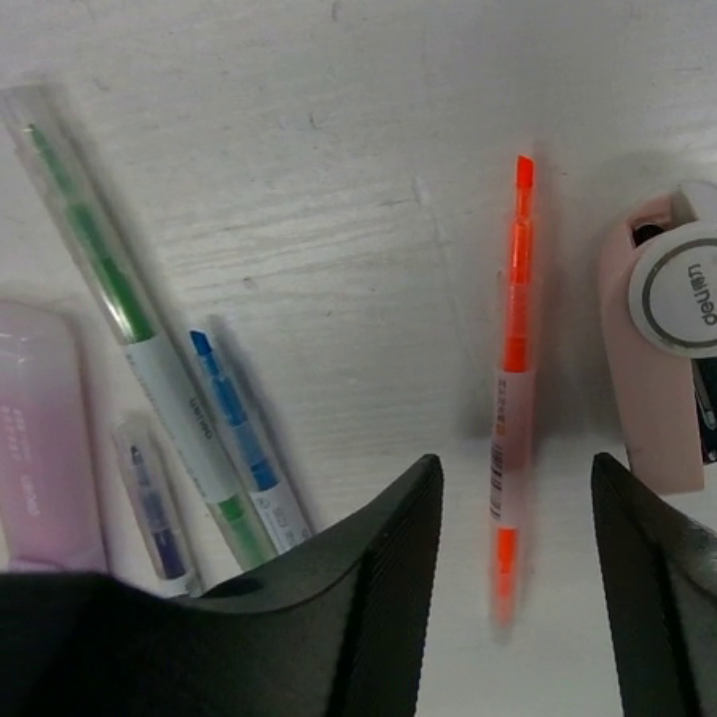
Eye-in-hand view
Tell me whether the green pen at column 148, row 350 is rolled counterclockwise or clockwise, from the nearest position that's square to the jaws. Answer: CCW.
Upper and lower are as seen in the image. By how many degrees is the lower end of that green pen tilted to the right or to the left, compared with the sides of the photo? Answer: 27 deg right.
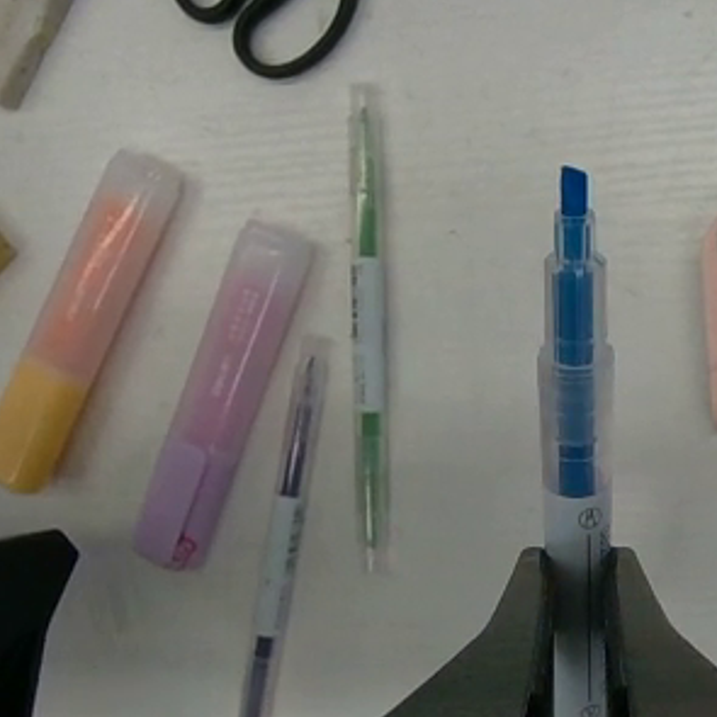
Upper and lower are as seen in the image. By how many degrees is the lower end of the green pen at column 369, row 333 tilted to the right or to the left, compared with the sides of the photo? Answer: 1 deg right.
